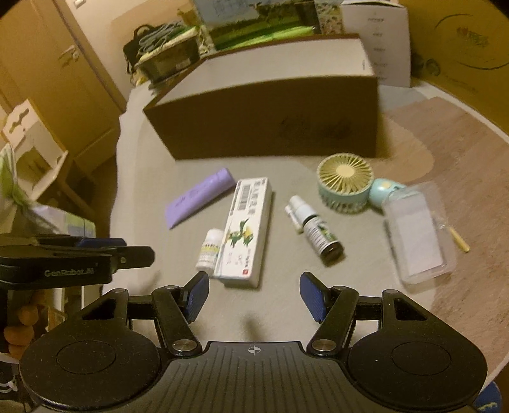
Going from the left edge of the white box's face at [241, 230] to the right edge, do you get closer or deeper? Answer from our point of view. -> Closer.
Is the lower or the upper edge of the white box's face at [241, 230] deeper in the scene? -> Upper.
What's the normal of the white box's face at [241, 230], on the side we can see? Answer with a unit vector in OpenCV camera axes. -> (-0.28, -0.60, -0.75)
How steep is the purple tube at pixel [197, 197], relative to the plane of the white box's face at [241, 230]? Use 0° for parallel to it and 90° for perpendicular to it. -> 9 degrees.
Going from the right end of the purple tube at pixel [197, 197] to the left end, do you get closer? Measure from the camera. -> No.
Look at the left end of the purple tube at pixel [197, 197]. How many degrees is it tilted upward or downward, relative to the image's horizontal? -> Down by 35 degrees.
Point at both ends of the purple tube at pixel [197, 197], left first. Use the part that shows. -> [164, 221] and [231, 174]
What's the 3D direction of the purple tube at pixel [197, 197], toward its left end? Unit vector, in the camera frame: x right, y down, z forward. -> (-0.84, 0.53, 0.10)
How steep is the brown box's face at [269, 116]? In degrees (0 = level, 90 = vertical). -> 89 degrees.
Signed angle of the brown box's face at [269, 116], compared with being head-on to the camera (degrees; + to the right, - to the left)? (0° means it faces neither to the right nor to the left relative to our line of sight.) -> -16
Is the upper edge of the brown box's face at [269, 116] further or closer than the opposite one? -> Closer.
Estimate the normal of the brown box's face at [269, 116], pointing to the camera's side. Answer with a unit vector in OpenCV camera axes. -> (-0.28, 0.80, -0.53)
